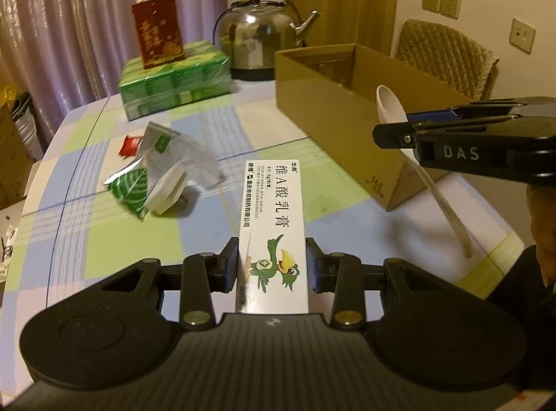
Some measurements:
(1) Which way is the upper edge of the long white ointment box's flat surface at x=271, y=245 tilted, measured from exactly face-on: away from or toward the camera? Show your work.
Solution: Normal (right, down, forward): (0.01, -0.53, -0.85)
Result: Away from the camera
